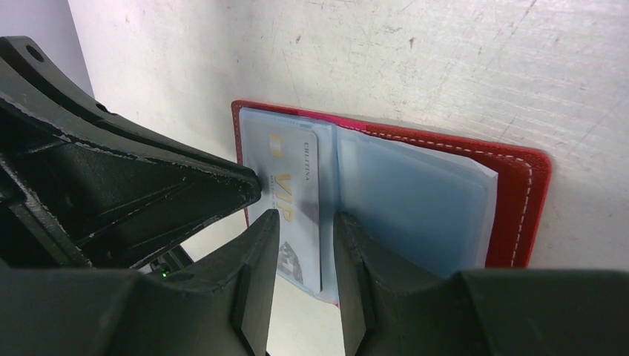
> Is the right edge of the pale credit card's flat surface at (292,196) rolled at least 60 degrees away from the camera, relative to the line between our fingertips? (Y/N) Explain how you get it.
Normal (right, down, forward): [-0.67, 0.29, -0.68]
Line between the fingertips: [1.00, 0.00, 0.01]
Result: N
